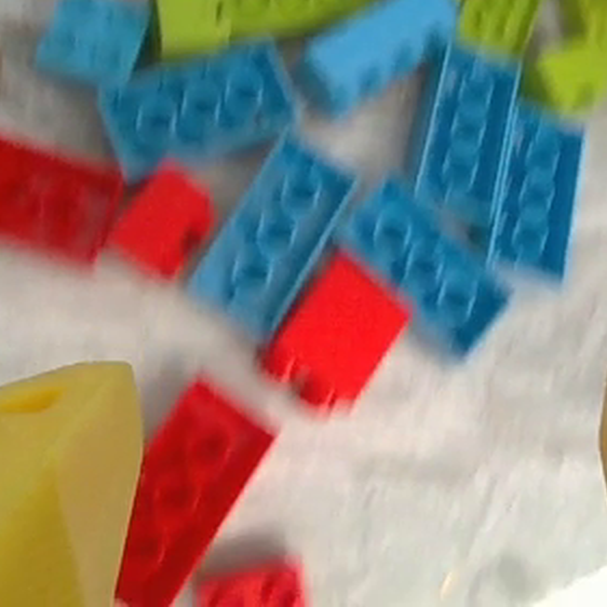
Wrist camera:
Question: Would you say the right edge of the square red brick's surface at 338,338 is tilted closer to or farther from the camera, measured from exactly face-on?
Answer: Farther

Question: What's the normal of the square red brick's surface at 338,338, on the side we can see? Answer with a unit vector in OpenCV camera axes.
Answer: x=0.24, y=-0.12, z=-0.96

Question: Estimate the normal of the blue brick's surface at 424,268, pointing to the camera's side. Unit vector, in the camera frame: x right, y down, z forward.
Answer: x=0.19, y=-0.10, z=-0.98

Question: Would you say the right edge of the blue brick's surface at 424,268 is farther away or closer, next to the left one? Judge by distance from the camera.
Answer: Farther away

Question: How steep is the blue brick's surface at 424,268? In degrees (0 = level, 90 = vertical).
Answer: 3 degrees

